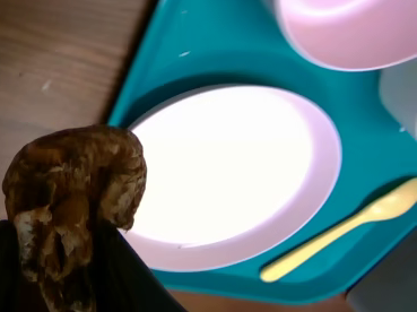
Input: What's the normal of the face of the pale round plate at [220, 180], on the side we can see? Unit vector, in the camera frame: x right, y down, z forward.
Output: x=0.35, y=0.61, z=-0.71
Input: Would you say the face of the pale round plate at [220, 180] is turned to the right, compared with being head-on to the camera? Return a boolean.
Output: true
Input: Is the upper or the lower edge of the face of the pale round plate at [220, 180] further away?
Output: lower
